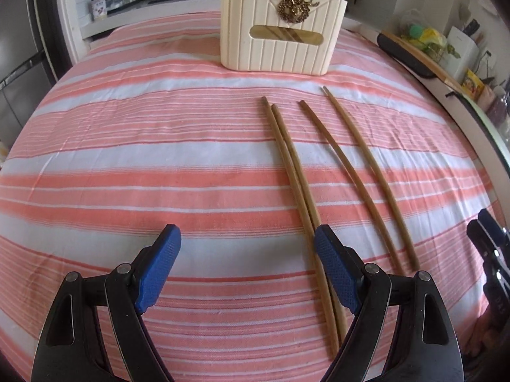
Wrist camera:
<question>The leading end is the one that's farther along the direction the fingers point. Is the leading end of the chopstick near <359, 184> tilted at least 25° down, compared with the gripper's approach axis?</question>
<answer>No.</answer>
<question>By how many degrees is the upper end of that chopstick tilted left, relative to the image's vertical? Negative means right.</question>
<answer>30</answer>
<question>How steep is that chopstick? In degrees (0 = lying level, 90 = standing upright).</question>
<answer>0°.</answer>
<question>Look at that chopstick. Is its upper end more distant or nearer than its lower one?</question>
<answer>More distant.</answer>
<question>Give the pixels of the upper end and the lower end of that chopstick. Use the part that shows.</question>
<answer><301, 100> and <402, 275></answer>
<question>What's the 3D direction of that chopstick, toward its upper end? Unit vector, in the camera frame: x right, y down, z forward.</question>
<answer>(-0.32, -0.84, 0.43)</answer>
